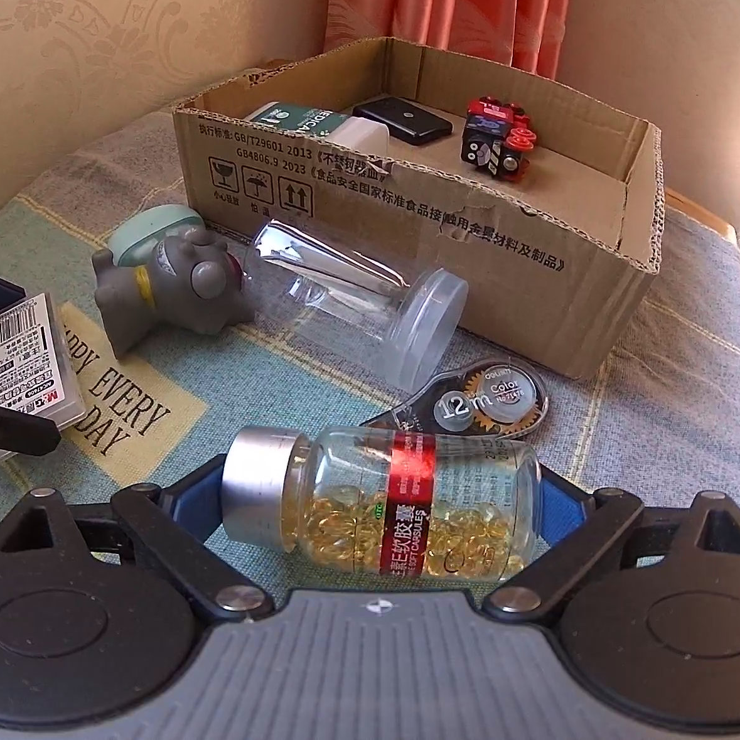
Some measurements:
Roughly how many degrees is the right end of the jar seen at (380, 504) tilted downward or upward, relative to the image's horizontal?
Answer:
Down by 7°
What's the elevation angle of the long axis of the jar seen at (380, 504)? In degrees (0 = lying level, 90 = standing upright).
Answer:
2°
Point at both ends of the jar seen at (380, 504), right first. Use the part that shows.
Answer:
(539, 519) and (222, 478)
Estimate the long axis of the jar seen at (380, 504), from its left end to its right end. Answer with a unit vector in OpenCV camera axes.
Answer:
(0.99, 0.13, -0.04)
